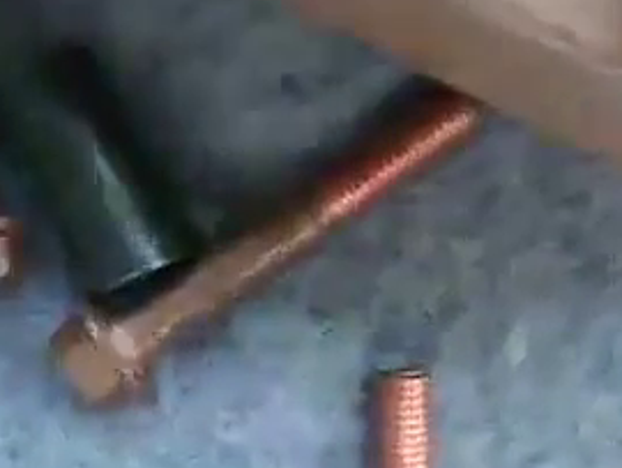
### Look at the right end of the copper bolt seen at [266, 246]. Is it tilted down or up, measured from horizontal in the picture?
Up.

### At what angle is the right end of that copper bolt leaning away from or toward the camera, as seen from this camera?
Away from the camera by 7 degrees.

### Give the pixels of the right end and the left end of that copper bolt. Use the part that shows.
[476, 97] and [71, 384]

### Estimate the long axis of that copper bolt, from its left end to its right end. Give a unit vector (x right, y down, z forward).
[0.82, -0.55, 0.16]

